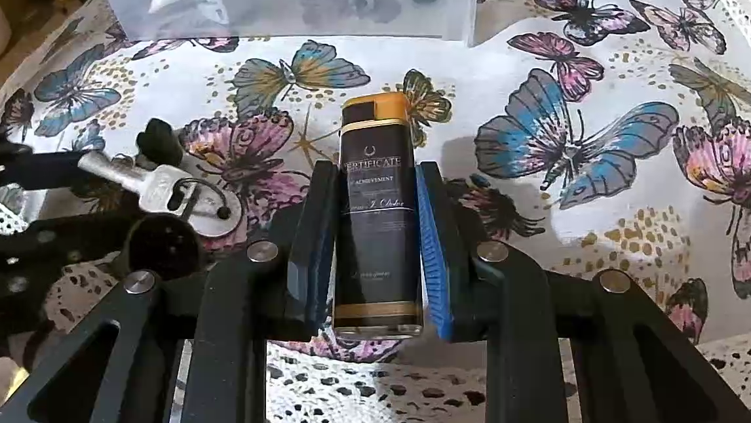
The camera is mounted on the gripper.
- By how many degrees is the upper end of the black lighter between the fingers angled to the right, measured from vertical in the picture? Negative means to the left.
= 0
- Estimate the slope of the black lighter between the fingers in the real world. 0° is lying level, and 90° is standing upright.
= 5°
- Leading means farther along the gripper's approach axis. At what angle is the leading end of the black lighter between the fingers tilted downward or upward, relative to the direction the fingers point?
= 33° upward
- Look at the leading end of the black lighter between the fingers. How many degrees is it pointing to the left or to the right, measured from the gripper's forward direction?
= 0°
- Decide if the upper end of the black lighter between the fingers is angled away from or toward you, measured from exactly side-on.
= away from me
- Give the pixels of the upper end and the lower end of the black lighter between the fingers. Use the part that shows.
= column 378, row 93 and column 379, row 341
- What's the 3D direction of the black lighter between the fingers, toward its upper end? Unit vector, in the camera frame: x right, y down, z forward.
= x=0.00, y=-0.92, z=0.40
